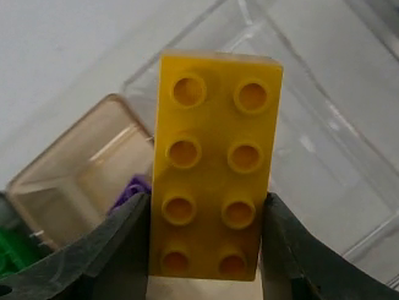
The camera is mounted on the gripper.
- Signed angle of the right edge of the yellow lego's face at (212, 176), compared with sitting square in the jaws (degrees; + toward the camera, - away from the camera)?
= -4
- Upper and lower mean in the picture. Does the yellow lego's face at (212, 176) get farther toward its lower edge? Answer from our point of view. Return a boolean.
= true
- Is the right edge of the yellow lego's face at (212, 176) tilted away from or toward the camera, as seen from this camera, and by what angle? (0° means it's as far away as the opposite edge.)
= 2 degrees away from the camera
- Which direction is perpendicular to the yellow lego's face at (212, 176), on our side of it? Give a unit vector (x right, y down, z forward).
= x=0.01, y=0.27, z=-0.96
